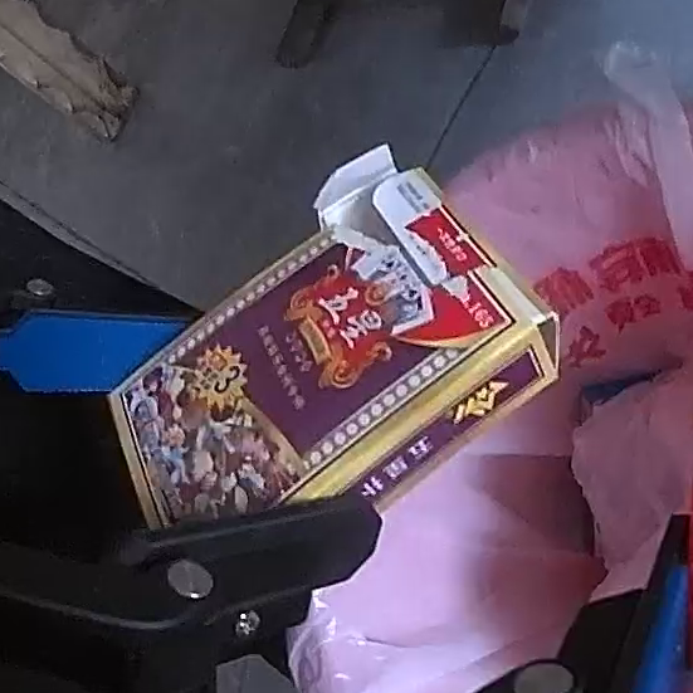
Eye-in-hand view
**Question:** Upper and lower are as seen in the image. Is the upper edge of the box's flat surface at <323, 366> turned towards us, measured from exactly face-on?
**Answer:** Nope

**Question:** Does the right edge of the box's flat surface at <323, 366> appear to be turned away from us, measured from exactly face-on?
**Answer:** Nope

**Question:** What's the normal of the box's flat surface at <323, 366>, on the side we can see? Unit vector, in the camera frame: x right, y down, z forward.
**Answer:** [-0.40, -0.53, -0.75]

